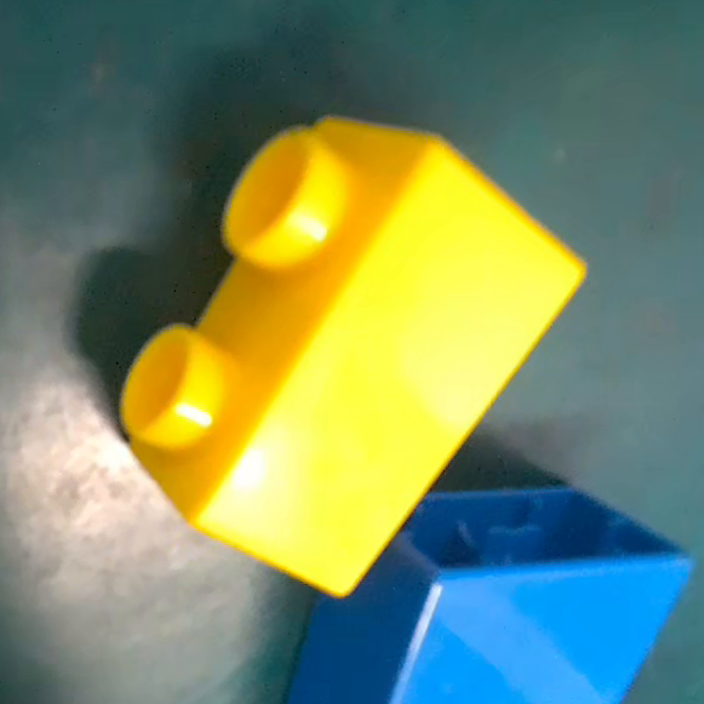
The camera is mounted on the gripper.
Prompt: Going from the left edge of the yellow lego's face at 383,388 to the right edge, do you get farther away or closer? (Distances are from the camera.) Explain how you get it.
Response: Normal (right, down, forward): [0.53, 0.33, -0.78]
Result: farther away

